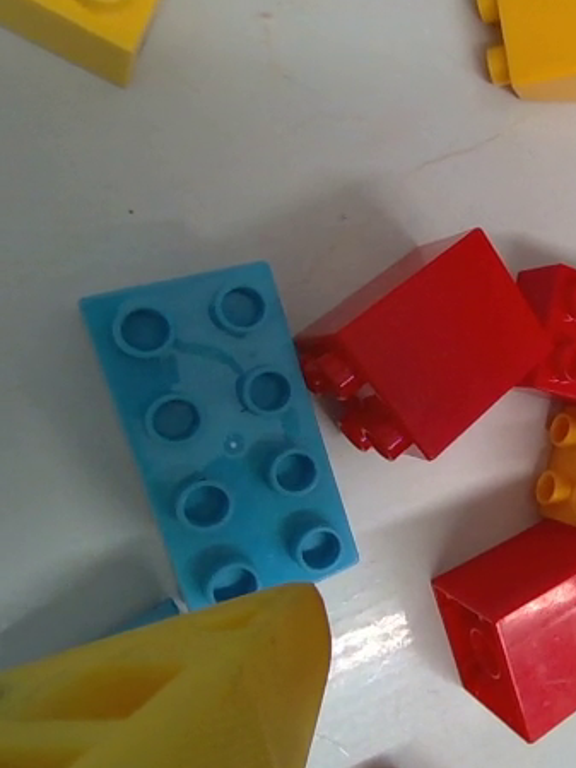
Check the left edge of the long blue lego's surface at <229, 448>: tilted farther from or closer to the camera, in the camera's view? closer
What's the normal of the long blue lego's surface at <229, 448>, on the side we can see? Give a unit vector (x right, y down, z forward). (0.23, 0.03, -0.97)
